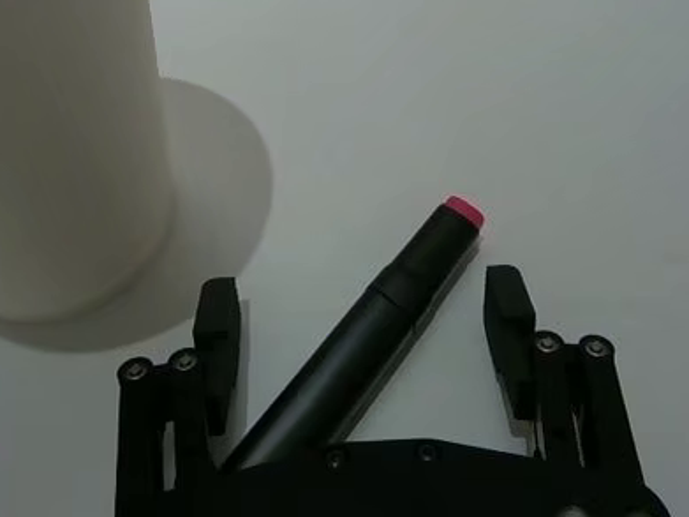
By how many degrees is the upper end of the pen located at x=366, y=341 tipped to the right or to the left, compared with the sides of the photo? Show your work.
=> Ends: upper x=475, y=207; lower x=245, y=491
Result: 39° to the right.
